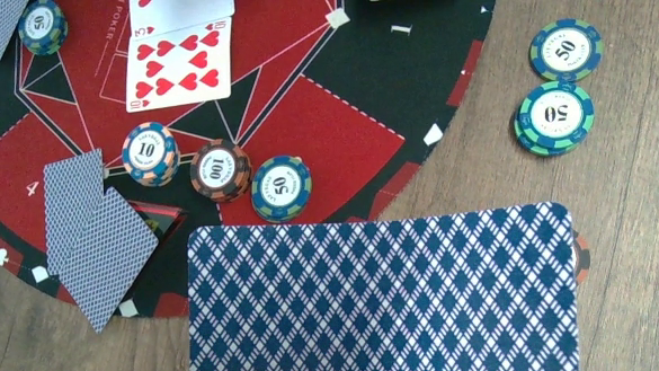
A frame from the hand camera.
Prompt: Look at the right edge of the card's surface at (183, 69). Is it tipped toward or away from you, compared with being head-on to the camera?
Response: Toward.

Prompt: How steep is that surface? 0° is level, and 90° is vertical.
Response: 0 deg.

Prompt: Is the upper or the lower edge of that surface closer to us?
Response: Lower.

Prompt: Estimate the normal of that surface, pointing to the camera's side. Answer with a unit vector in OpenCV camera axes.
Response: [-0.29, -0.27, -0.92]

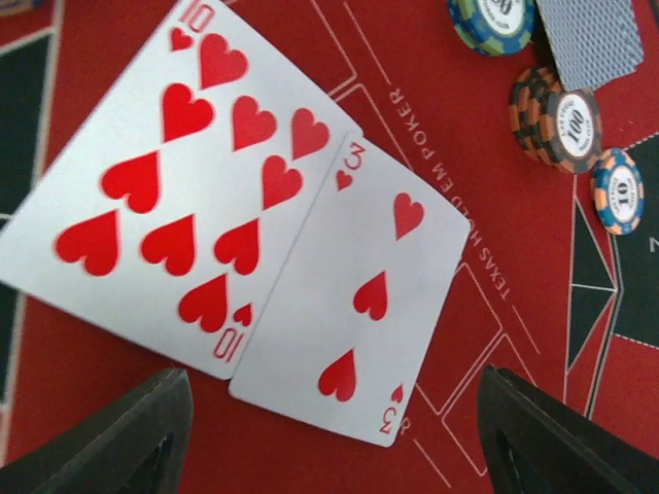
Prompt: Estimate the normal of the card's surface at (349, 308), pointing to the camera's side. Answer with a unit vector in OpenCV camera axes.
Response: [0.49, -0.01, -0.87]

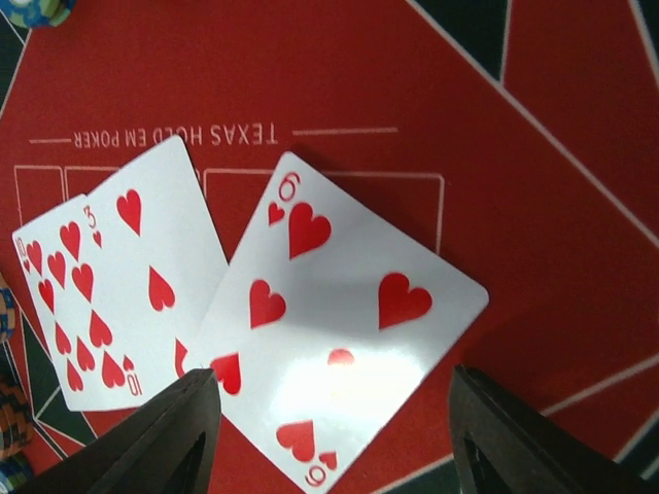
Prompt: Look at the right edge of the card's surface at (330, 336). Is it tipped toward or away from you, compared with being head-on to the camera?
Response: Toward.

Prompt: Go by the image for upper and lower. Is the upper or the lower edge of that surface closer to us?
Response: Upper.

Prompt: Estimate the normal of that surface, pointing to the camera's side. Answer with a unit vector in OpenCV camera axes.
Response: [-0.44, 0.17, -0.88]

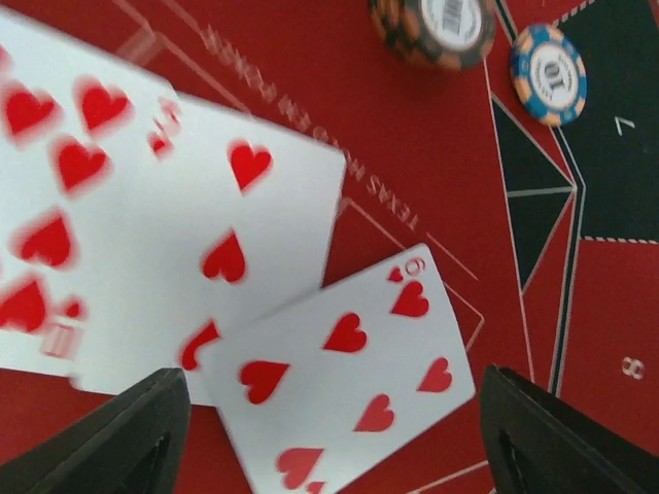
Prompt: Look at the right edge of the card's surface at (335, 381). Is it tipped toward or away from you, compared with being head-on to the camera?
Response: Away.

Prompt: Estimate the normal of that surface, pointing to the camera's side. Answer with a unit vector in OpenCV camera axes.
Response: [0.38, -0.04, -0.92]

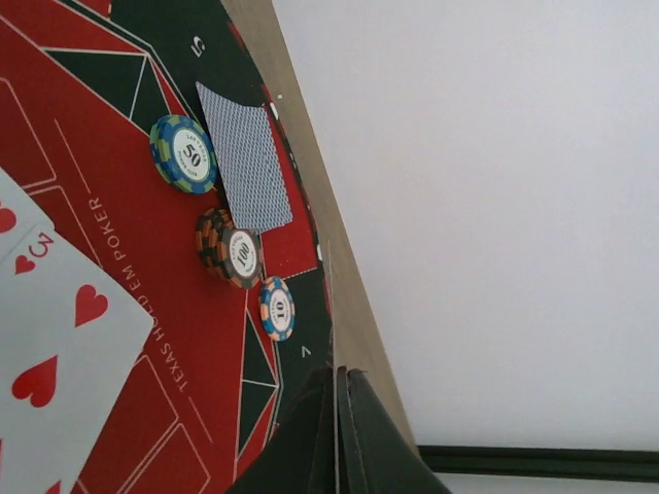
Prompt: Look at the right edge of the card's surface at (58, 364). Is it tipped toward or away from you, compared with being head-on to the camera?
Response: Away.

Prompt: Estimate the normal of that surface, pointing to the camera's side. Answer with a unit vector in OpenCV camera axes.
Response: [0.92, -0.17, -0.35]

